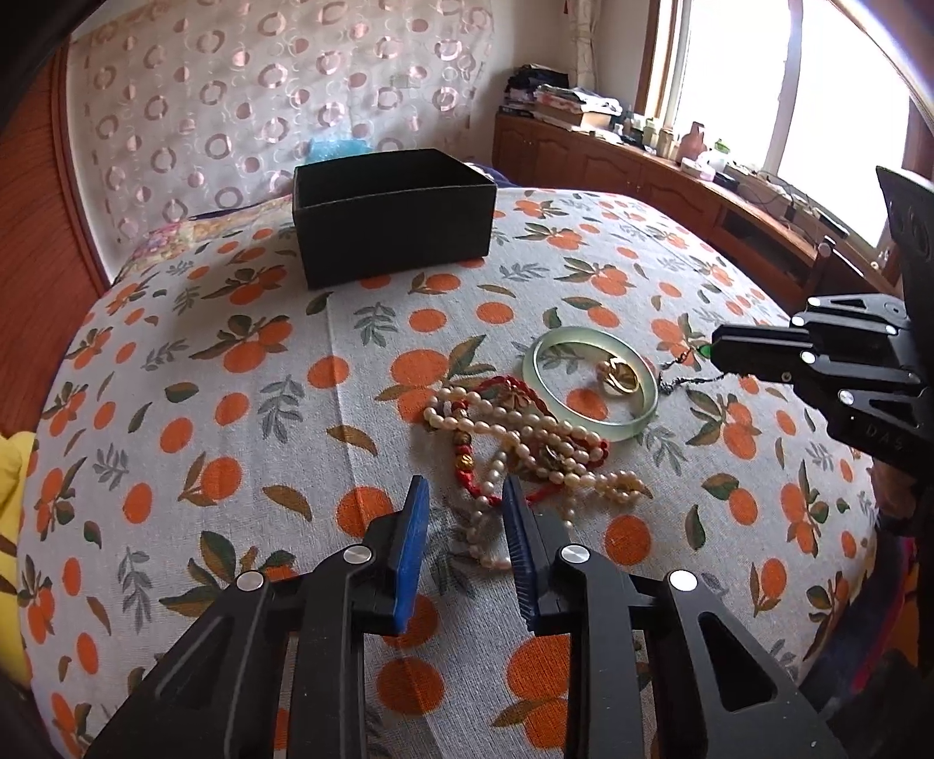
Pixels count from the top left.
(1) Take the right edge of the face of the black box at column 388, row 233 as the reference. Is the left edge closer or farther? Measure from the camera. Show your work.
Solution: Normal (right, down, forward): x=0.39, y=0.72, z=-0.58
Result: Closer.
